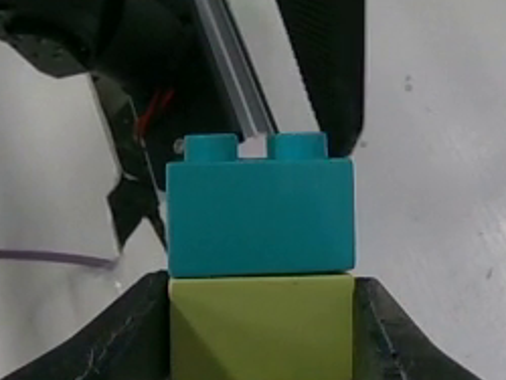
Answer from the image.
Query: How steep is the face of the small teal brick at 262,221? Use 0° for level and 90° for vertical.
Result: 48°
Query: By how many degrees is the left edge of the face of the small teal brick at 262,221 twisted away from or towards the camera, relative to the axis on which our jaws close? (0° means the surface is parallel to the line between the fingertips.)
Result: 7° towards
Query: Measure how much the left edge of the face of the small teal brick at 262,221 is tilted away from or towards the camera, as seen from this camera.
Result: 4° towards
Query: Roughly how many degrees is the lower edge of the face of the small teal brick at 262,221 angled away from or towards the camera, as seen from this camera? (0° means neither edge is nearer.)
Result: 3° away
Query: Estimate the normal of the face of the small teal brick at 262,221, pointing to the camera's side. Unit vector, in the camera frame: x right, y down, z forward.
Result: [0.05, 0.02, -1.00]
